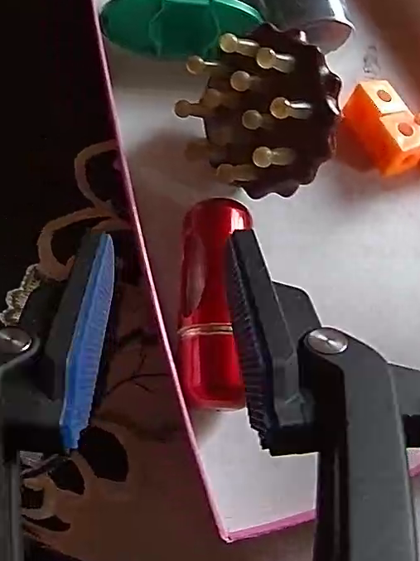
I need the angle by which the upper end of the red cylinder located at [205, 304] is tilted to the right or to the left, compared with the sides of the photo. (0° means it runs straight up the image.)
To the left by 2°.
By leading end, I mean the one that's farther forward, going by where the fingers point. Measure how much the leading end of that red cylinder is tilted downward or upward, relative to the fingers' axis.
Upward by 36°.
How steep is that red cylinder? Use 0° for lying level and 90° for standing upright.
2°.
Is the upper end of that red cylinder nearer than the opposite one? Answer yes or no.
No.
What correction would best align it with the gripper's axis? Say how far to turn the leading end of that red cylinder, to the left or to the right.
0°.
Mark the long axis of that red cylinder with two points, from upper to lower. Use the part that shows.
[202, 198] and [208, 409]
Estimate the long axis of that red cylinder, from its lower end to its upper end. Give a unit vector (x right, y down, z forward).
(-0.04, -0.94, 0.34)
